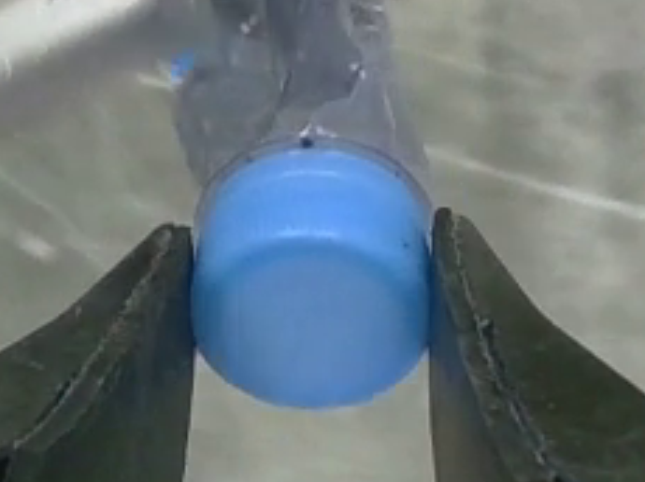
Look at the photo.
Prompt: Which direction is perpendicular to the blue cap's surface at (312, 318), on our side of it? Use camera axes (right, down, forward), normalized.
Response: [0.02, 0.54, -0.84]

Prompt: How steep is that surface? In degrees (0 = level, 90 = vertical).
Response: 26 degrees

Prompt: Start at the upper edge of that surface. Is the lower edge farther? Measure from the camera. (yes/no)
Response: yes

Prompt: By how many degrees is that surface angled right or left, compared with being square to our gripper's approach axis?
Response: right by 3 degrees

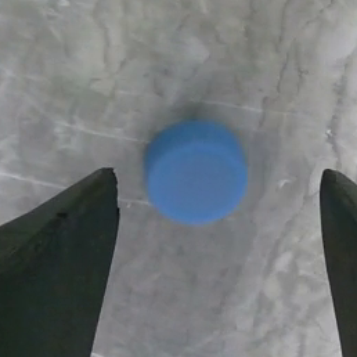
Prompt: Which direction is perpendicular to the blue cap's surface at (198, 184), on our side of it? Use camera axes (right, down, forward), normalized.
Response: [0.09, 0.52, -0.85]

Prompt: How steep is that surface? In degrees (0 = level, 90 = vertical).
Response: 3 degrees

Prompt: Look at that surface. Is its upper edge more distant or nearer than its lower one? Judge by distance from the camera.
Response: nearer

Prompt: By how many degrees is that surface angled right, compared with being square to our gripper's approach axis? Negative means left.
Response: 12

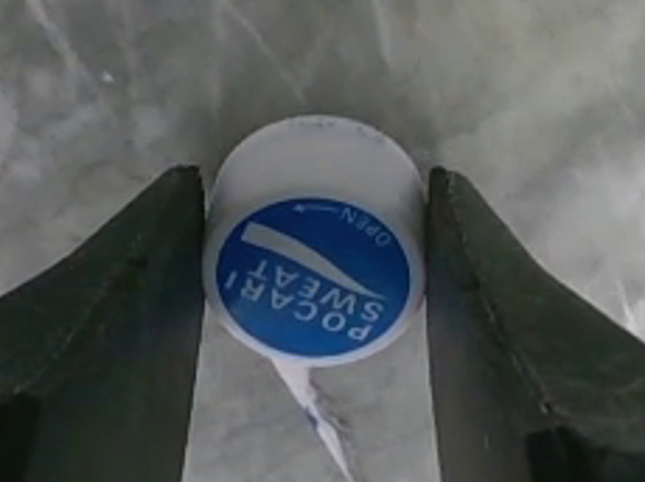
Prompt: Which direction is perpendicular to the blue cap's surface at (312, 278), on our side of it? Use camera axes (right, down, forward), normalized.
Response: [-0.04, 0.45, -0.89]

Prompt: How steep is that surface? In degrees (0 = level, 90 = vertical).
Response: 7 degrees

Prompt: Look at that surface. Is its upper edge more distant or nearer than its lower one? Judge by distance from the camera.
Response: nearer

